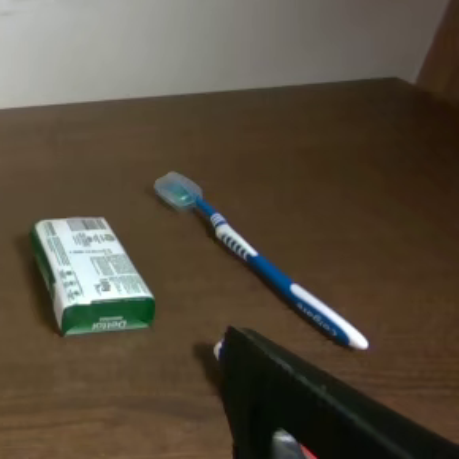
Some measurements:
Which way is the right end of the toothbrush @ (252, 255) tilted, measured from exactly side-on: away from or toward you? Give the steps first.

Ends: right (360, 353); left (163, 174)
Axis, left to right (right, down, forward): (0.55, 0.55, -0.62)
Result: Toward

